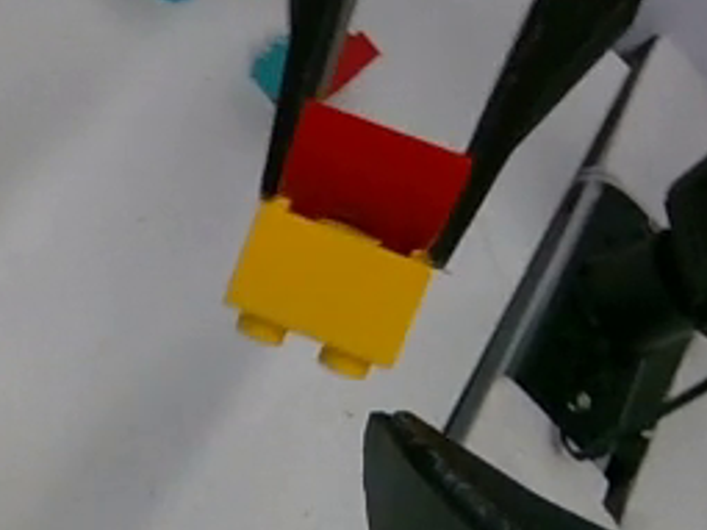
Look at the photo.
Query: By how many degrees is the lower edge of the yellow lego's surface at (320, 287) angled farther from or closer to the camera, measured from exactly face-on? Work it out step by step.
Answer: Normal (right, down, forward): (-0.02, 0.11, -0.99)
Result: Farther by 8°
